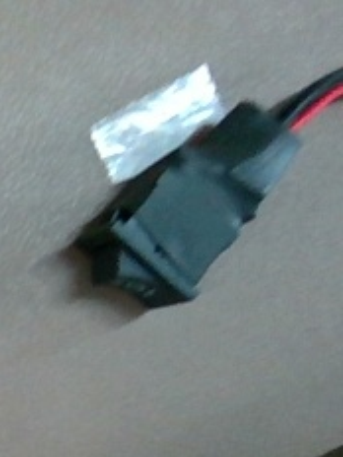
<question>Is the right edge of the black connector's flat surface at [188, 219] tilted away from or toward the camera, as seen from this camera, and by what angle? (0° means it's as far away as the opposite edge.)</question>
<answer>30° away.</answer>
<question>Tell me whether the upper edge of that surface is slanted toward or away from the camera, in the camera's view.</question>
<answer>Away.</answer>
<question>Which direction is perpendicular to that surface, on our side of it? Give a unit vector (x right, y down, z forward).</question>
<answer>[0.48, -0.15, -0.86]</answer>
